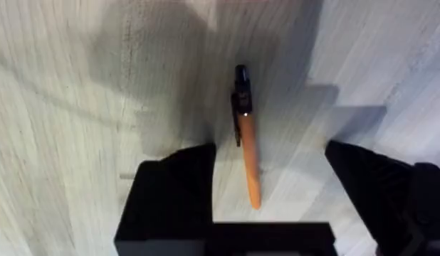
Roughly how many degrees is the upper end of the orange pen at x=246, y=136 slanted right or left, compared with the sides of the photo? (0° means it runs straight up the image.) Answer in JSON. {"direction": "left", "degrees": 8}
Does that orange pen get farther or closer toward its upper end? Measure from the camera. Closer
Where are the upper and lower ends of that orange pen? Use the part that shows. x=237, y=65 and x=256, y=208
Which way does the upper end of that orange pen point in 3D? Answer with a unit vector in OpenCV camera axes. (-0.17, -0.77, -0.61)
